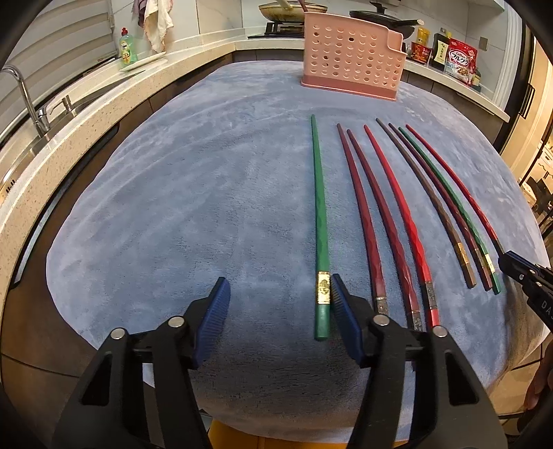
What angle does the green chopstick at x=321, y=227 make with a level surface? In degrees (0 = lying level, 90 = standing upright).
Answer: 0 degrees
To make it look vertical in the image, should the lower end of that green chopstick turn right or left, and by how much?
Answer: Turn it left by 2 degrees
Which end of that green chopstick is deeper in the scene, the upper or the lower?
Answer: Upper
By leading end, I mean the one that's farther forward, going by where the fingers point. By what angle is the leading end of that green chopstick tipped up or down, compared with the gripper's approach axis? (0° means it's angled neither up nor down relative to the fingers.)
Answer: Up by 40 degrees
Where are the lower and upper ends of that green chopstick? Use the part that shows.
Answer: x=321, y=340 and x=312, y=114
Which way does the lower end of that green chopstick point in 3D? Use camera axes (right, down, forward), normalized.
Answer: [-0.09, 0.82, -0.57]
